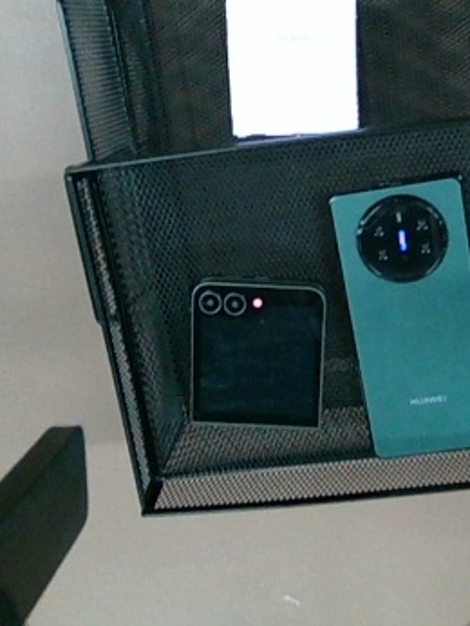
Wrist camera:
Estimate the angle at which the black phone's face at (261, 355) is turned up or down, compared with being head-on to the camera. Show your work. Normal (right, down, forward): (-0.14, 0.39, -0.91)
Result: down by 27 deg
